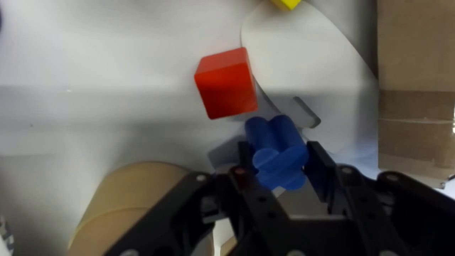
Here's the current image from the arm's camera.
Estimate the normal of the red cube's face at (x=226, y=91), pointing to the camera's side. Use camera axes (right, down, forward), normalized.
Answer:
x=0.03, y=0.50, z=-0.86
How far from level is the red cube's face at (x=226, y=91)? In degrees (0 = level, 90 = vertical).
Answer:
3°
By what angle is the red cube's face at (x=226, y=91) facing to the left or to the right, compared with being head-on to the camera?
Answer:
2° right
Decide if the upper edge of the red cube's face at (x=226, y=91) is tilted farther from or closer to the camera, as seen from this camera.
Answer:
Closer
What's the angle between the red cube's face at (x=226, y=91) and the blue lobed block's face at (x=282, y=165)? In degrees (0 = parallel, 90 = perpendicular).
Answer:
6°
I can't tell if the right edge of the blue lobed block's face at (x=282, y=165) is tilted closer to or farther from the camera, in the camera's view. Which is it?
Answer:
Farther
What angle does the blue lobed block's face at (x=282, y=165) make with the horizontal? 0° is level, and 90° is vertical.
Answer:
4°
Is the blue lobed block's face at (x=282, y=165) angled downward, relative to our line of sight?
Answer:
Yes
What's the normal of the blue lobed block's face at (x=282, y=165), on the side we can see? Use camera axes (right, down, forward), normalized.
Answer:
x=0.13, y=0.45, z=-0.88
